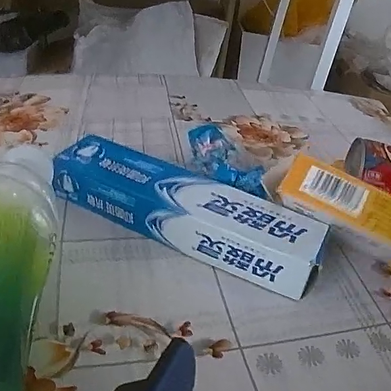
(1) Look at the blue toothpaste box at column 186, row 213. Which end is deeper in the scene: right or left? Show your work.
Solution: Ends: right column 319, row 270; left column 55, row 155
Axis, left to right (right, down, forward): x=0.85, y=0.36, z=-0.38
Result: The left end
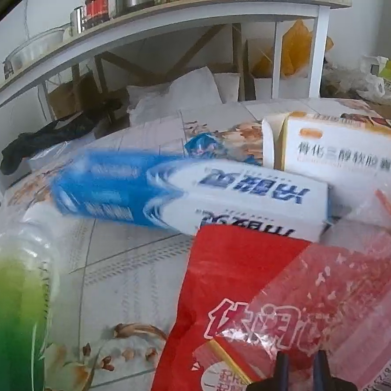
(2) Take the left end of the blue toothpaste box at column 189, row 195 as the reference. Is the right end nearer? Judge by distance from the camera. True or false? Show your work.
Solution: Ends: right column 330, row 207; left column 50, row 202
Axis, left to right (right, down, forward): x=0.92, y=0.05, z=-0.40
Result: True
